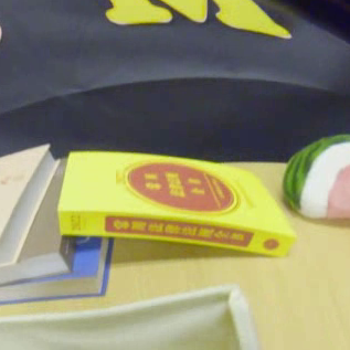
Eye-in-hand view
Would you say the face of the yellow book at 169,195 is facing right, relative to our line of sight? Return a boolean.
True
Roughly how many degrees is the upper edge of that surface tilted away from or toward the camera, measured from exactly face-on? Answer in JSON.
{"direction": "away", "degrees": 58}
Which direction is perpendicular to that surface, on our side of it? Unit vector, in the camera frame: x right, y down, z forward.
(0.16, -0.87, -0.46)
